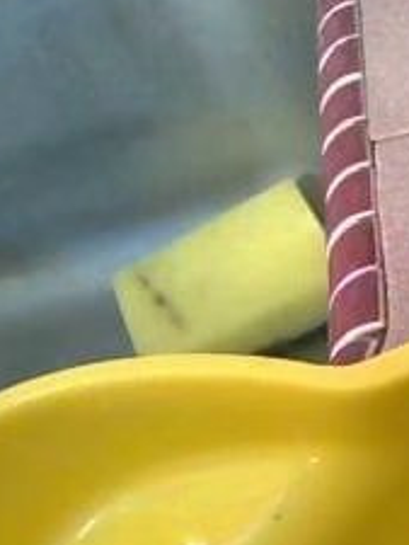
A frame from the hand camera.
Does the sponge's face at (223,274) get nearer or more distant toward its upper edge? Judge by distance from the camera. more distant
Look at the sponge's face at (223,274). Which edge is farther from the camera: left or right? the left edge
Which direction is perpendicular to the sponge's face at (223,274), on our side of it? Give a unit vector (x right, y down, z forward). x=-0.49, y=-0.51, z=-0.71
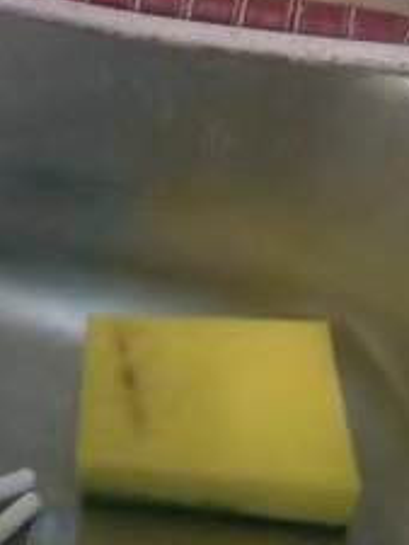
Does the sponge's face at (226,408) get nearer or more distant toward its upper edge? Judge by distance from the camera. more distant
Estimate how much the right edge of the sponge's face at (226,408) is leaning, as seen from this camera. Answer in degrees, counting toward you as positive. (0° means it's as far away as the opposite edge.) -4
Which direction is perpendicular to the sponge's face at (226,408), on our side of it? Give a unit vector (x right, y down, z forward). x=0.04, y=-0.61, z=-0.79
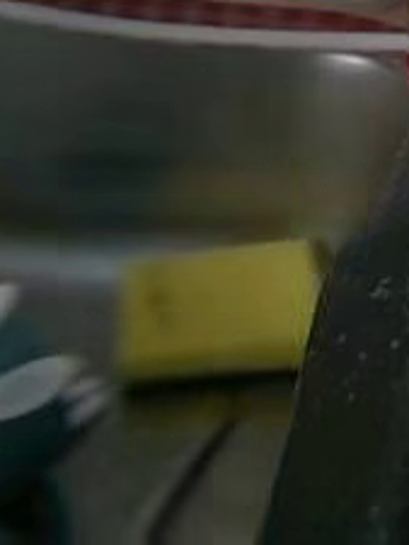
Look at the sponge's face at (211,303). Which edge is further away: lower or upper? the upper edge
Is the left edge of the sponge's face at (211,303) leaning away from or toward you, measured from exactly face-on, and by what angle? away from me by 4 degrees
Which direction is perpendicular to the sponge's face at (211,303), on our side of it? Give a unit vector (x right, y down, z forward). x=-0.06, y=-0.64, z=-0.77
